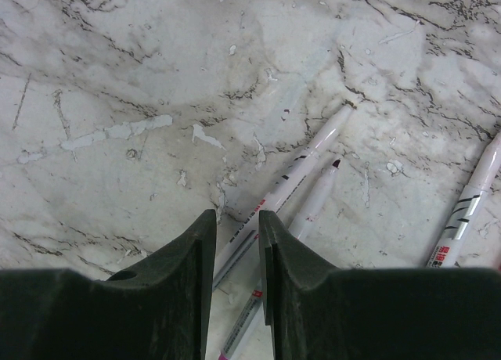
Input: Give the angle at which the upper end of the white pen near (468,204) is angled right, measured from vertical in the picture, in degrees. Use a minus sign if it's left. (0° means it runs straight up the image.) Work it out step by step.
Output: Ends: upper (500,132); lower (438,271)
Result: 24
